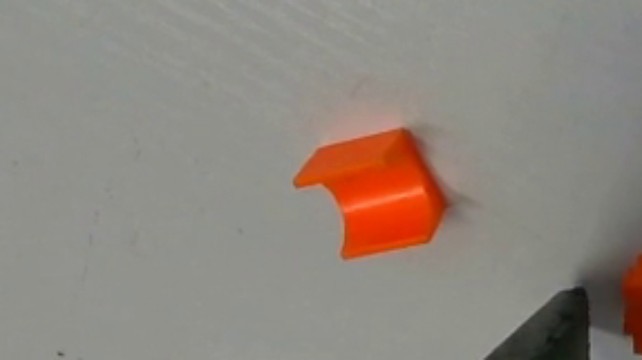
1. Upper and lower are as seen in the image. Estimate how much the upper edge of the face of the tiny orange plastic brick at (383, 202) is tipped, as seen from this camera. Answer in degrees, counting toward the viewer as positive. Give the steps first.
Normal (right, down, forward): x=-0.38, y=0.34, z=-0.86
Result: 23
